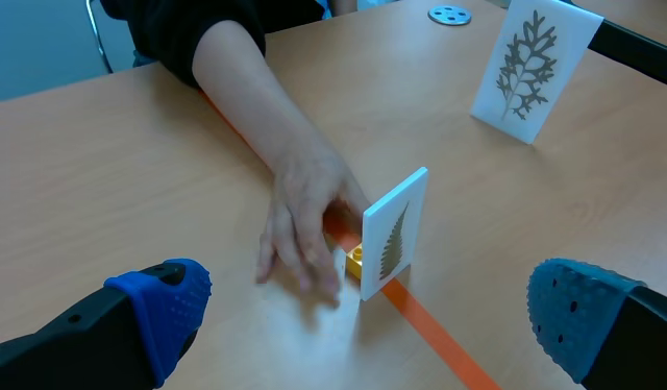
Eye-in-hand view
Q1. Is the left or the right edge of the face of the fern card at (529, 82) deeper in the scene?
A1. left

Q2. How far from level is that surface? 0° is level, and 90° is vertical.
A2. 80°

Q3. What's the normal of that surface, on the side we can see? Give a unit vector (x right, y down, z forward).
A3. (-0.71, 0.33, -0.62)

